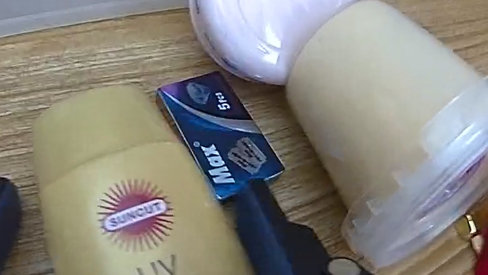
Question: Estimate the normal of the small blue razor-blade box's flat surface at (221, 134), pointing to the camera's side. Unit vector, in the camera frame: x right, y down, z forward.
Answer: x=0.27, y=-0.58, z=-0.77

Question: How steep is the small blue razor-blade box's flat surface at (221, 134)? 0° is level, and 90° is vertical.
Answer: 3°

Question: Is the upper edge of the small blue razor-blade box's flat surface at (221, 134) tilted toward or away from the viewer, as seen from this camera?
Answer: away

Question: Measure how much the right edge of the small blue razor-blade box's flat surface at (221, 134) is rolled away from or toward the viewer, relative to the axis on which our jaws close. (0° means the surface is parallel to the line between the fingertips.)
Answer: 2° away

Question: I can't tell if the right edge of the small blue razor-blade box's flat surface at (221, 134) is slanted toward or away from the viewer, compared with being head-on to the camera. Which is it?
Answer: away

